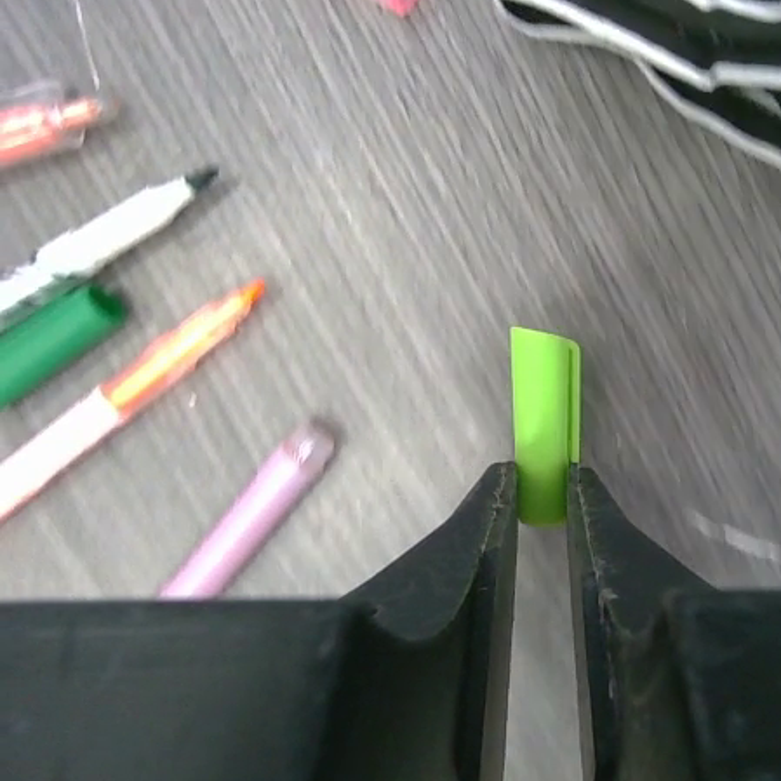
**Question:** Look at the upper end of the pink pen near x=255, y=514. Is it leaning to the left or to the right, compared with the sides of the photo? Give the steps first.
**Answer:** Ends: upper x=326, y=429; lower x=177, y=609
Result: To the right.

